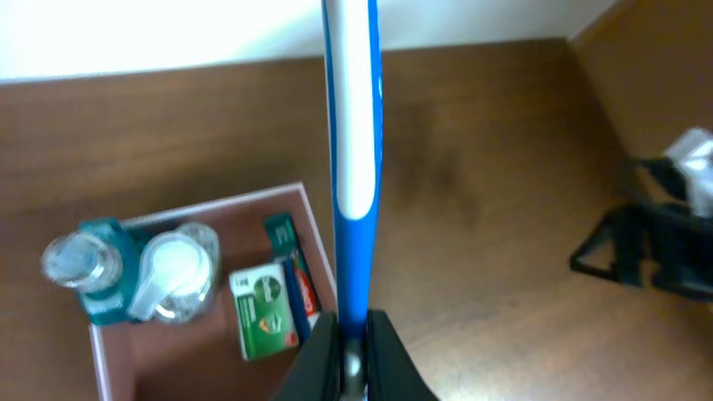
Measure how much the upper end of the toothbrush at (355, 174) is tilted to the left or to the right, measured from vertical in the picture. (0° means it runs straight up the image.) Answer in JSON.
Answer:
{"direction": "right", "degrees": 1}
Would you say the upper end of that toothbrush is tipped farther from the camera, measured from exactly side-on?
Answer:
No
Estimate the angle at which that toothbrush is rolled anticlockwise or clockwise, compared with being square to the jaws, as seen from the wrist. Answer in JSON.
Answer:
{"direction": "none", "degrees": 0}
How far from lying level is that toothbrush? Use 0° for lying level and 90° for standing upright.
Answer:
42°
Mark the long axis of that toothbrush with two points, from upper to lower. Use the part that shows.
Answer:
(358, 0) and (353, 339)
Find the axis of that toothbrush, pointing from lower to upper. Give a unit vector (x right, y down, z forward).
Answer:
[0.01, -0.91, -0.42]
